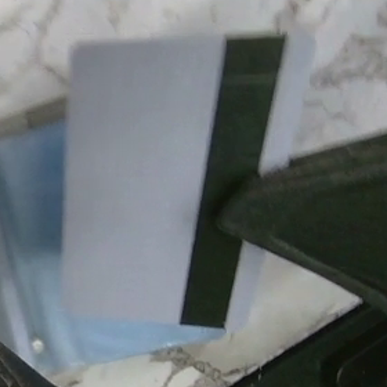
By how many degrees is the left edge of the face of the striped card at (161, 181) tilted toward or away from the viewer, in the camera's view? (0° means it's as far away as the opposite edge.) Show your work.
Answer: Normal (right, down, forward): (0.19, 0.39, -0.90)
Result: Toward the viewer by 10 deg
